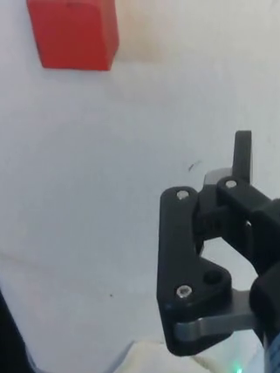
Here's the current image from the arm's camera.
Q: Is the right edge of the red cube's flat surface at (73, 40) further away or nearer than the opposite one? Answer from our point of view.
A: nearer
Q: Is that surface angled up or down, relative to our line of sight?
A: down
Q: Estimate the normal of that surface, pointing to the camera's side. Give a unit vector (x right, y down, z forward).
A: [-0.14, 0.64, -0.76]
